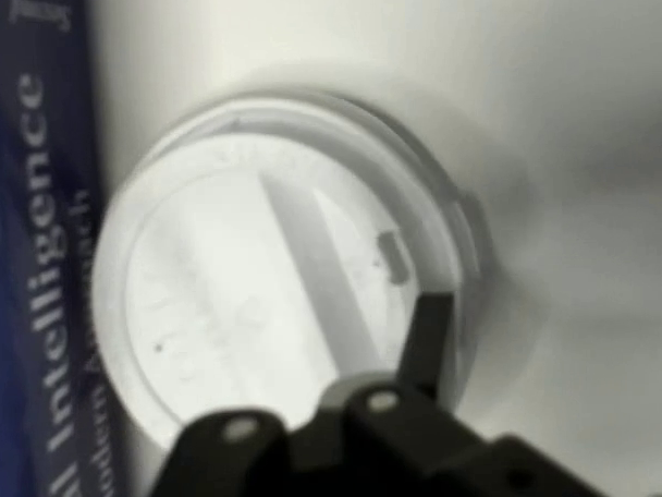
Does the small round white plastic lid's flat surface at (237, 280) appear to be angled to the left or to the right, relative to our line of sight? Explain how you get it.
Normal (right, down, forward): (-0.29, 0.16, -0.94)
Result: Left
